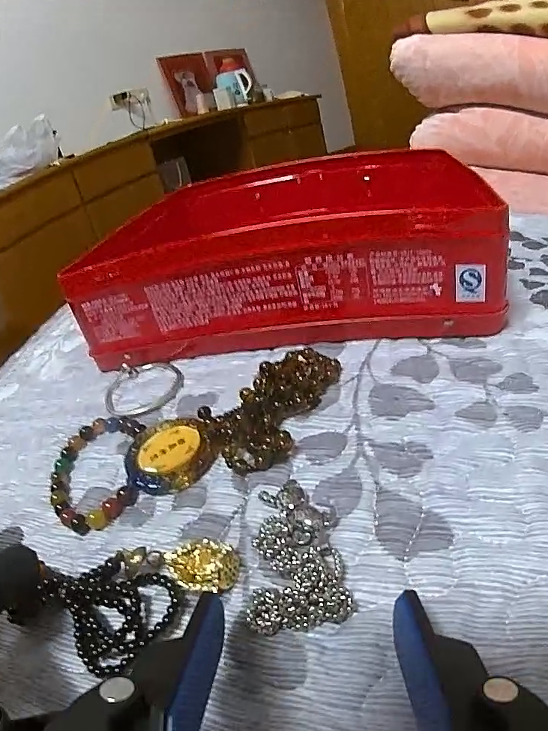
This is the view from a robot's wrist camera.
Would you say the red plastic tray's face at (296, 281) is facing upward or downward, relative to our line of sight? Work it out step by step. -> Normal (right, down, forward): [-0.17, 0.55, -0.82]
Result: Downward
